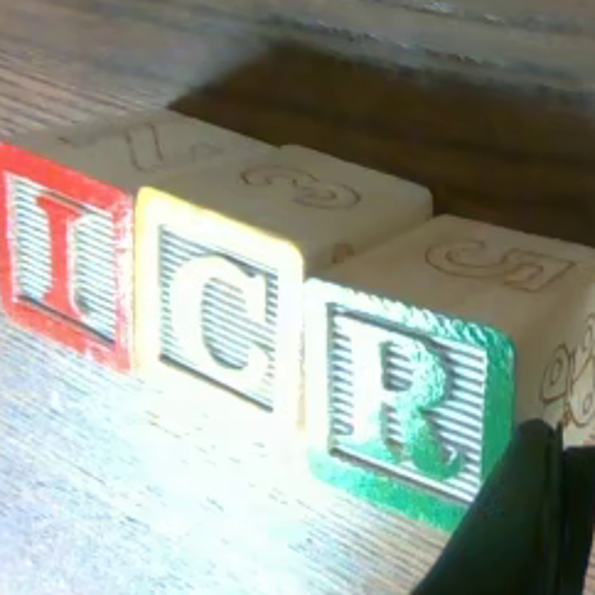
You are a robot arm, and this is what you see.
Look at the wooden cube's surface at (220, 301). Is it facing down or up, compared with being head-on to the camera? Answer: Down
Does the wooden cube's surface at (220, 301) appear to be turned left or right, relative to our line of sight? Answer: Left
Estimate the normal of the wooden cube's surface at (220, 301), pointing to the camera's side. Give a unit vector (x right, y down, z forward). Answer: x=-0.65, y=0.33, z=-0.68
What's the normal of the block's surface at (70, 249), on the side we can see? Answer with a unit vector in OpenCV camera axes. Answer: x=-0.68, y=0.34, z=-0.65
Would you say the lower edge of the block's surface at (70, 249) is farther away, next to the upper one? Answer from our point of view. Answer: Yep
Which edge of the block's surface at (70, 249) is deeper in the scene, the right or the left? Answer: Left
